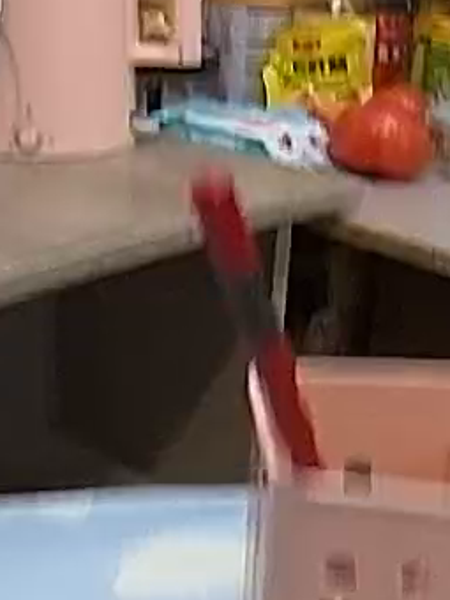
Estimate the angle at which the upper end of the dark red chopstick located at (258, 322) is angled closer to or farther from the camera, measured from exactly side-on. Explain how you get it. Ends: upper (204, 174); lower (310, 471)
Axis, lower to upper (right, down, forward): (-0.28, -0.76, -0.58)
Result: Closer by 38 degrees.
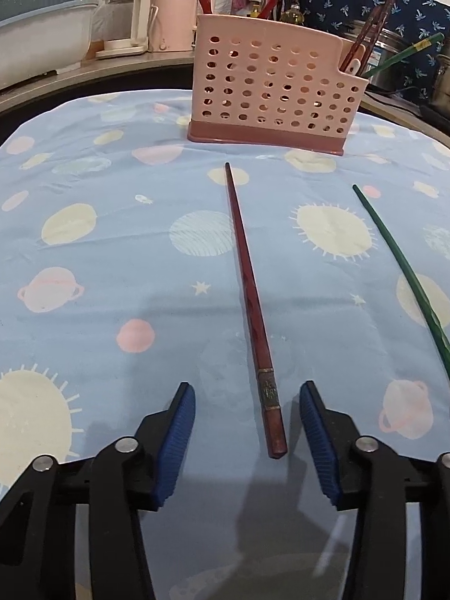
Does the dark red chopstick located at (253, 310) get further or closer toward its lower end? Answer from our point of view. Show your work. Ends: lower (279, 458); upper (226, 162)
Axis, upper to lower (right, down, forward): (0.09, 0.79, -0.61)
Result: Closer.
